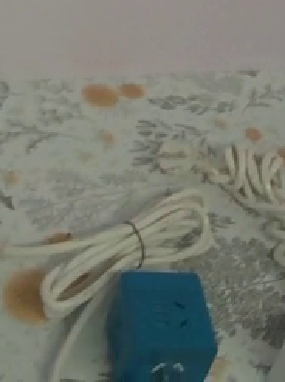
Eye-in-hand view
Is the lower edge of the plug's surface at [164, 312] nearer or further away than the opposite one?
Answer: nearer
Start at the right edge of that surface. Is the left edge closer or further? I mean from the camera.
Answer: closer
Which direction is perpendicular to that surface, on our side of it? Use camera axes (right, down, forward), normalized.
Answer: [0.21, -0.68, -0.70]
